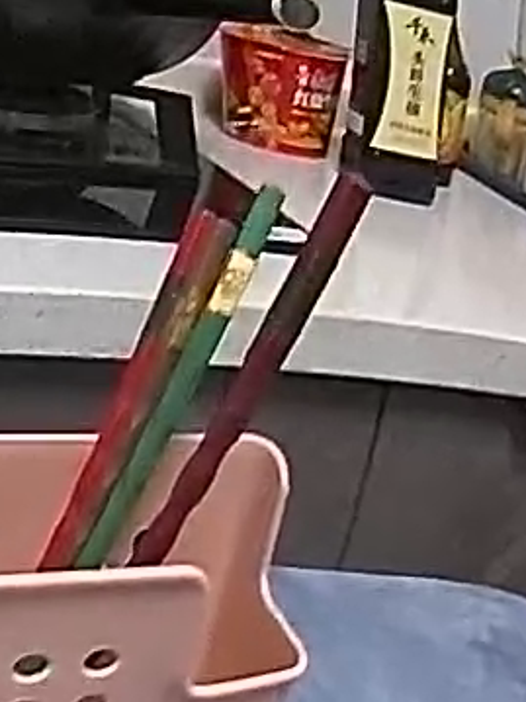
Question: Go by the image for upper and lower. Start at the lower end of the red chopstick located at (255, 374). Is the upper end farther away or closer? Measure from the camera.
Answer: closer

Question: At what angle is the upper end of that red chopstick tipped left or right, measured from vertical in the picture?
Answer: 29 degrees right

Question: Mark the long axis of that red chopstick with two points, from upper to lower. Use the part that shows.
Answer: (359, 176) and (140, 568)

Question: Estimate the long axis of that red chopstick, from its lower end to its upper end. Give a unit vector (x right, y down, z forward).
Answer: [0.51, -0.84, -0.20]

